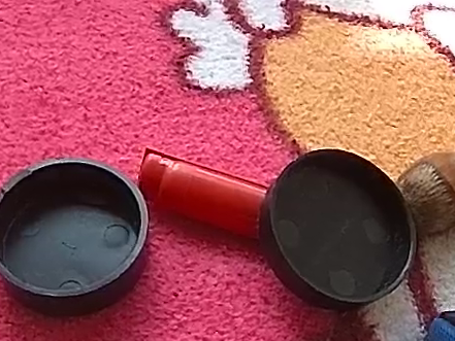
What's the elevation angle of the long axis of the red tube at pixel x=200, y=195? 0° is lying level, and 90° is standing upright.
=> 4°
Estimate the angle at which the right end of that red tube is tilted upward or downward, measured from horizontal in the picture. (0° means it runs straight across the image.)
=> 20° downward
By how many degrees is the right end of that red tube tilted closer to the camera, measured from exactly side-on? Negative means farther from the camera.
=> 8
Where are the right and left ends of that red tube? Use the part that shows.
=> x=264, y=219 and x=135, y=171
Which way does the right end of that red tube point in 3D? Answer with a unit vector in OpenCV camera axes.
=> (0.93, 0.34, -0.11)
